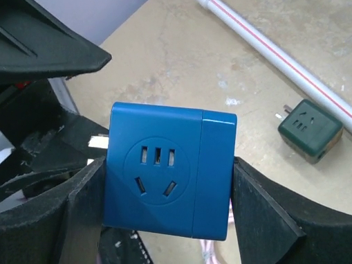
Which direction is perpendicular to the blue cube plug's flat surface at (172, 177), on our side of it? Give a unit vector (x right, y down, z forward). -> x=-0.12, y=0.01, z=-0.99
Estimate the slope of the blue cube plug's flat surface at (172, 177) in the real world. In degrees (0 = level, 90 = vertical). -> 25°
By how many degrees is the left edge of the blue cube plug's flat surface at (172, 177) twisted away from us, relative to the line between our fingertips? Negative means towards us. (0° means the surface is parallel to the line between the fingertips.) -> 8
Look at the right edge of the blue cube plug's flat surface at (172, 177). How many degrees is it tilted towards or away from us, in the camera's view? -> towards us by 8°
